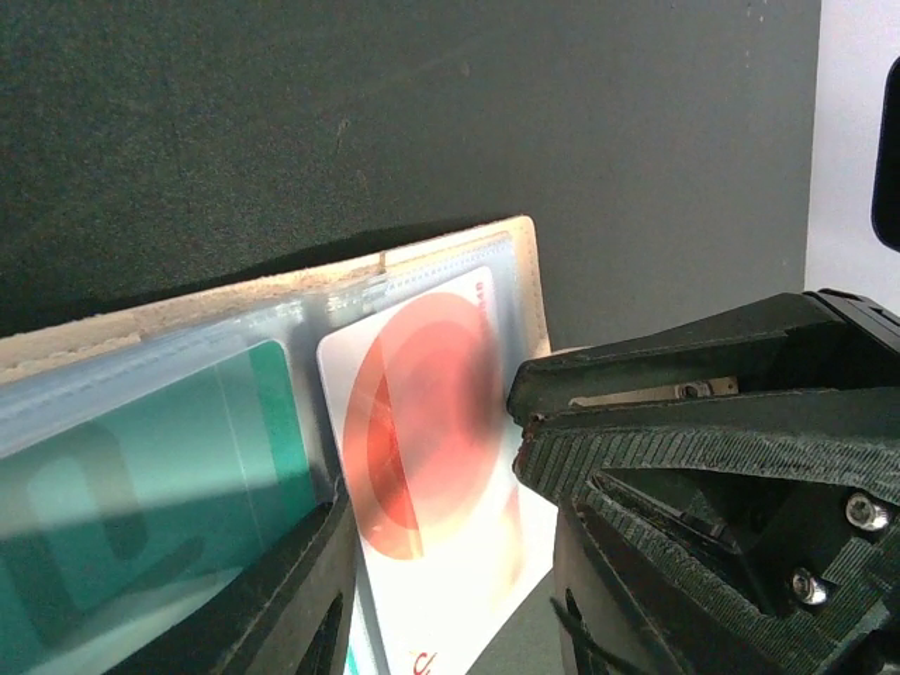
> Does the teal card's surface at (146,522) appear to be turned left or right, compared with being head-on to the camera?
Right
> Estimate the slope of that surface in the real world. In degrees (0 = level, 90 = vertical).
3°
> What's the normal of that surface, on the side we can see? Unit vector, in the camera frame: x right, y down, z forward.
(0.74, 0.04, -0.67)
